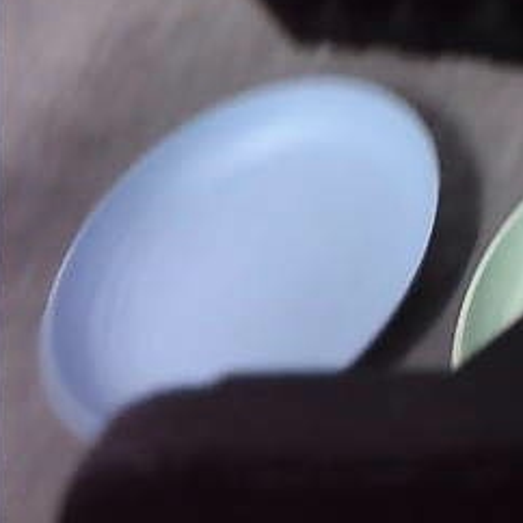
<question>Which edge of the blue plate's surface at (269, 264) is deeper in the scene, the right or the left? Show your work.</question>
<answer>Normal (right, down, forward): [-0.49, -0.47, -0.73]
Result: The left edge.</answer>
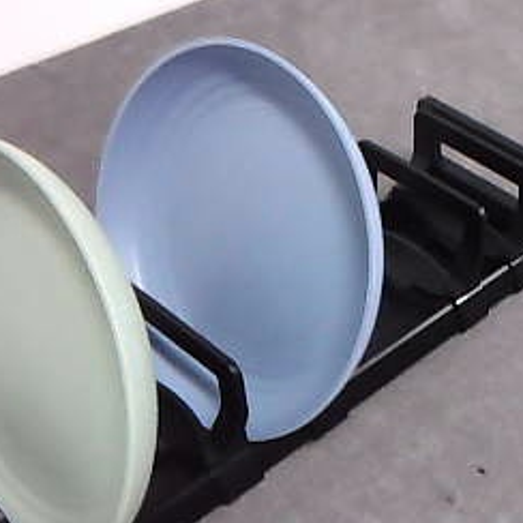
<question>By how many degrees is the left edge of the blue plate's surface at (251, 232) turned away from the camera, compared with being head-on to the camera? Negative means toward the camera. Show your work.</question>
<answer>Normal (right, down, forward): [-0.69, 0.06, -0.72]
Result: 44</answer>
